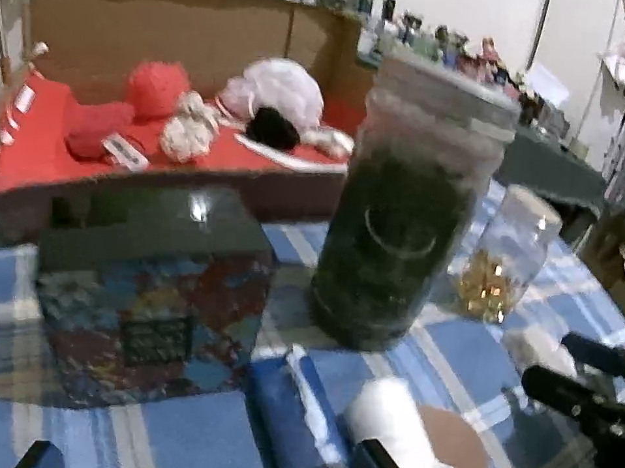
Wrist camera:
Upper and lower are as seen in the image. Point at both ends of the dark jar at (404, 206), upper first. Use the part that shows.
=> (452, 66) and (343, 344)
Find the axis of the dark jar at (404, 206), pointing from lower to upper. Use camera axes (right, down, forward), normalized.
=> x=0.26, y=-0.84, z=-0.49
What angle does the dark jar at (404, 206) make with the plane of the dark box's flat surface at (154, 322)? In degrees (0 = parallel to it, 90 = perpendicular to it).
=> 0°
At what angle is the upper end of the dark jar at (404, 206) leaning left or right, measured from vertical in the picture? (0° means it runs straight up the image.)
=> Right by 21°
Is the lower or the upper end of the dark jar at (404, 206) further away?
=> Lower
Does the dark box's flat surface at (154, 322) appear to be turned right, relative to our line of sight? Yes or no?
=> Yes
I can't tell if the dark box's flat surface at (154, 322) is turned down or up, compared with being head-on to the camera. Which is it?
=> Down
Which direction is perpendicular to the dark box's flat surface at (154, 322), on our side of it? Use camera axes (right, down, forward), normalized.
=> x=0.42, y=0.55, z=-0.72
